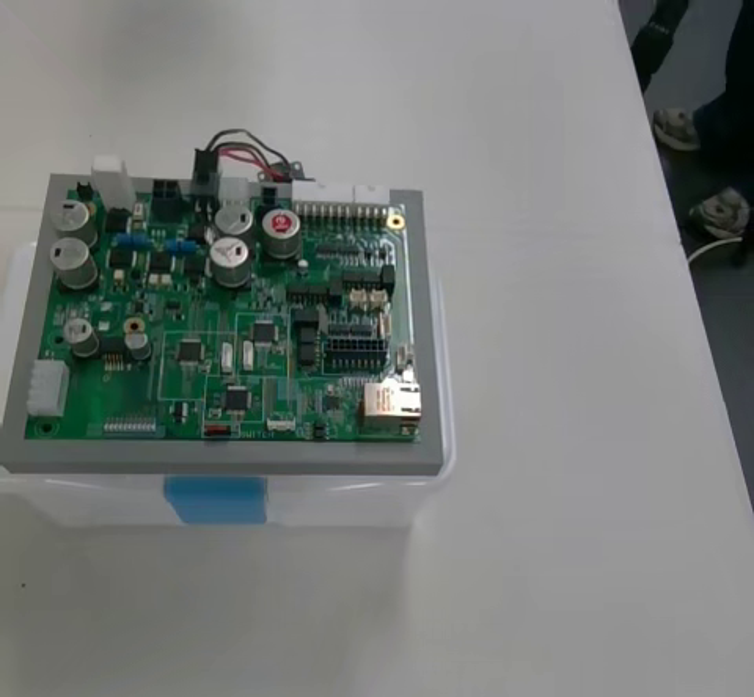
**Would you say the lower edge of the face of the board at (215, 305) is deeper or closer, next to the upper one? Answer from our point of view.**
Closer

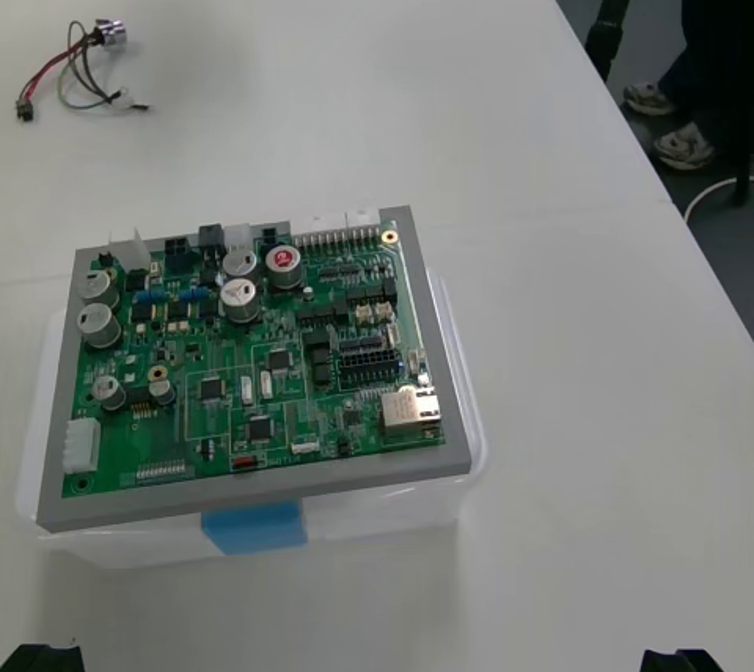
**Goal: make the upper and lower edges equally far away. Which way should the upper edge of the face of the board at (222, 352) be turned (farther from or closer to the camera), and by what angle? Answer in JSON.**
{"turn": "closer", "degrees": 34}

